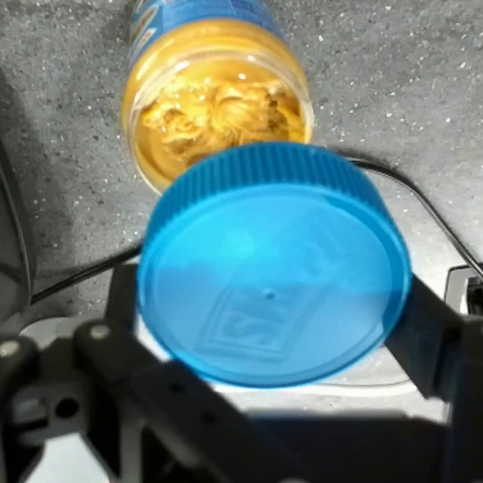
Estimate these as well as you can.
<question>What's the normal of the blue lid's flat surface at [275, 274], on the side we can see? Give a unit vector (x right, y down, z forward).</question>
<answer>[0.10, 0.50, -0.86]</answer>
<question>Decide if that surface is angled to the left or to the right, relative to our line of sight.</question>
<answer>to the right</answer>
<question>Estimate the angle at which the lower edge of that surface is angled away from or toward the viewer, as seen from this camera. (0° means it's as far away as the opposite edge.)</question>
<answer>34° away from the viewer</answer>
